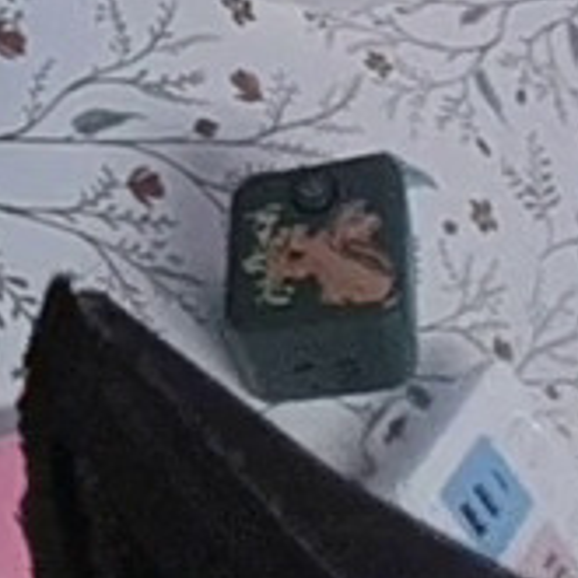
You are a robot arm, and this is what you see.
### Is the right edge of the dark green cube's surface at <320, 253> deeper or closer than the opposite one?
closer

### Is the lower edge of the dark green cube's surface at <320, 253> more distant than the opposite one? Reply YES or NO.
NO

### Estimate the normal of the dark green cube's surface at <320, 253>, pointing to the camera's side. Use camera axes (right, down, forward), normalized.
(-0.17, -0.48, -0.86)

